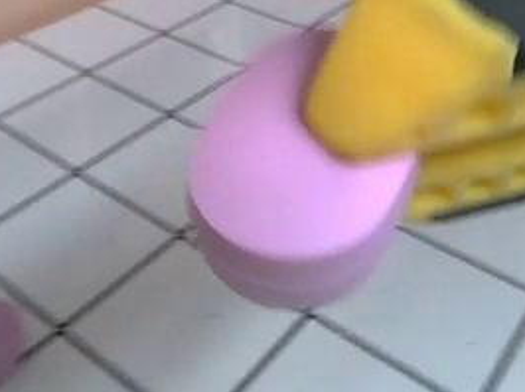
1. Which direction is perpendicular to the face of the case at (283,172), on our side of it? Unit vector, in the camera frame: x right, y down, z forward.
(-0.04, -0.59, -0.81)
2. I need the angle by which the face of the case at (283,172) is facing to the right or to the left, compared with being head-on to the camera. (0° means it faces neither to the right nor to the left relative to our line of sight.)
2 deg to the left
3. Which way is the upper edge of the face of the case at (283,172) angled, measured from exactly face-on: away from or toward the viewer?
away from the viewer
